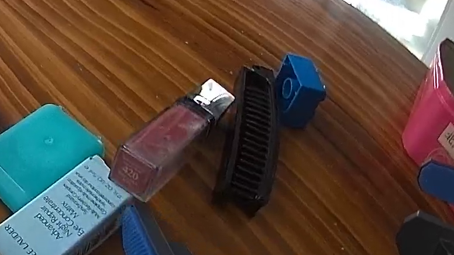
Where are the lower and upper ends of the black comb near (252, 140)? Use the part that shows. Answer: (241, 213) and (257, 66)
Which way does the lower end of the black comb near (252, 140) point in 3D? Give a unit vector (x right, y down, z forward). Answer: x=-0.13, y=0.67, z=-0.73
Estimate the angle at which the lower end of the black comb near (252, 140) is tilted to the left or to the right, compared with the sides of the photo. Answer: left by 6 degrees
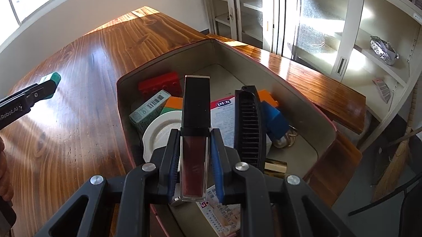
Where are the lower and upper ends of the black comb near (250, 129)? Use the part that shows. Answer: (255, 172) and (243, 86)
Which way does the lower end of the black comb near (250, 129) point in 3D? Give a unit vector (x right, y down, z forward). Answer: x=-0.02, y=0.80, z=-0.60
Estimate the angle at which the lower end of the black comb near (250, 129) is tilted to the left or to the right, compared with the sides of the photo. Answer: right by 8 degrees
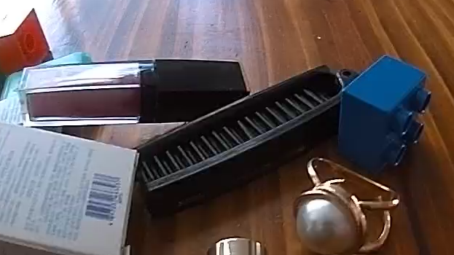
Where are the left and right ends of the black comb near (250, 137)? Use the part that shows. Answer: (140, 196) and (360, 82)
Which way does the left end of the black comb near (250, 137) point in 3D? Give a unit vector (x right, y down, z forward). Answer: x=-0.85, y=0.43, z=-0.32
